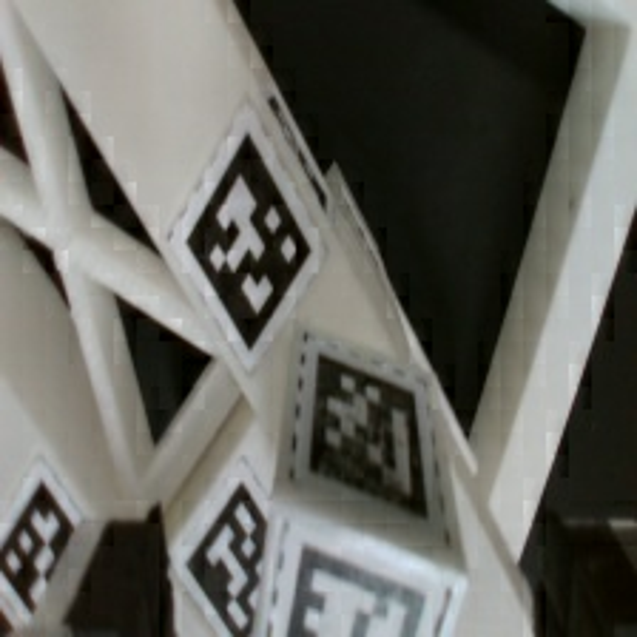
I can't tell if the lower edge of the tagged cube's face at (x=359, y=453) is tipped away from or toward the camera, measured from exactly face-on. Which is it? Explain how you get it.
Normal (right, down, forward): x=0.19, y=-0.84, z=-0.50
Result: toward the camera

